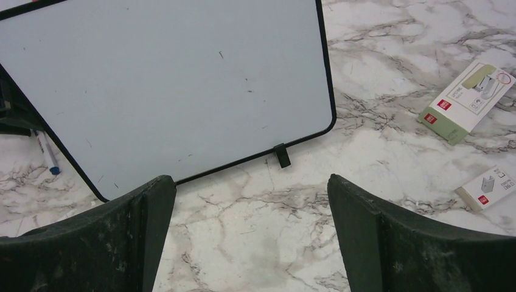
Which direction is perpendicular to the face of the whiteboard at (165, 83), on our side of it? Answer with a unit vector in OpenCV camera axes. (0.20, 0.45, -0.87)
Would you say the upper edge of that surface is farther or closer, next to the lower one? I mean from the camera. closer
